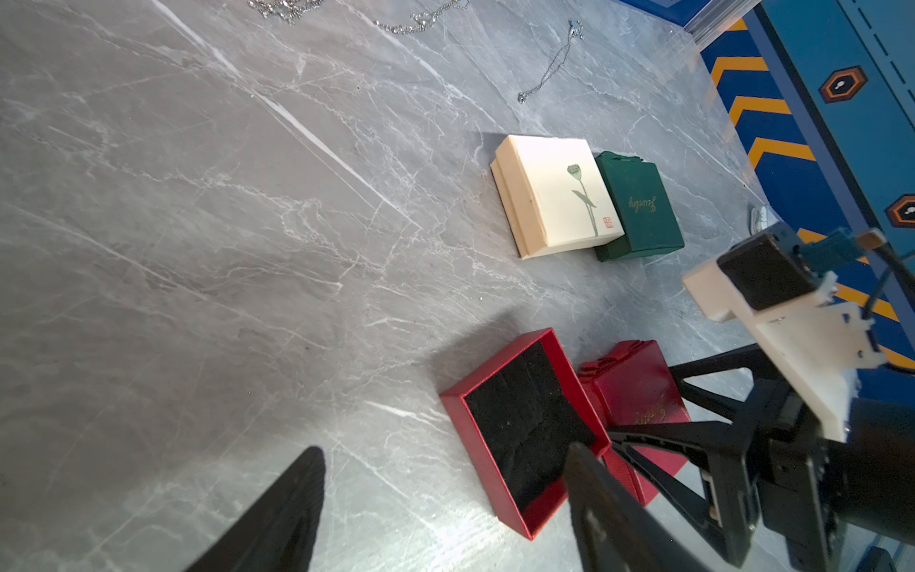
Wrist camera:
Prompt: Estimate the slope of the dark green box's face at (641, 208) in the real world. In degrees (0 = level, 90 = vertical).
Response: 1°

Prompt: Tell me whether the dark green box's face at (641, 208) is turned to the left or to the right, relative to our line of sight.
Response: Right

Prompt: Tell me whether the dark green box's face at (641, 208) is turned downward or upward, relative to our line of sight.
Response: Up

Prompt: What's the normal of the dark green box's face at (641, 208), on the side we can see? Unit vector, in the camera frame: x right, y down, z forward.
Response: x=0.44, y=-0.26, z=-0.86

